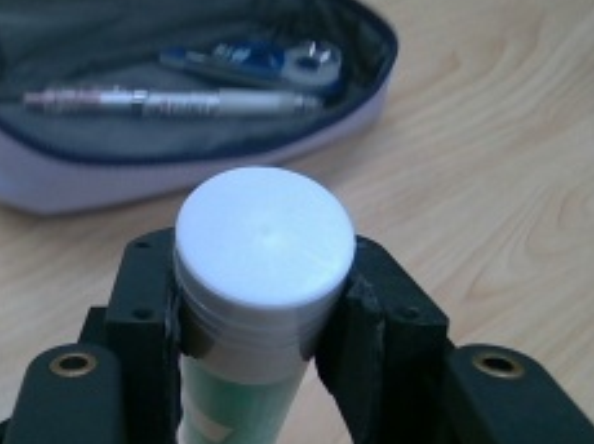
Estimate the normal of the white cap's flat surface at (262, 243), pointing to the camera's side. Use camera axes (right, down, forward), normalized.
(0.17, -0.67, -0.72)
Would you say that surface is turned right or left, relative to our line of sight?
right
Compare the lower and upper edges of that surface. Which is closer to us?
lower
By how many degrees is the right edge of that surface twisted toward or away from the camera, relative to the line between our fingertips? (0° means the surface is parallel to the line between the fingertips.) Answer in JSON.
{"direction": "away", "degrees": 2}
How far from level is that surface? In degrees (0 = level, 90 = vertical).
5°
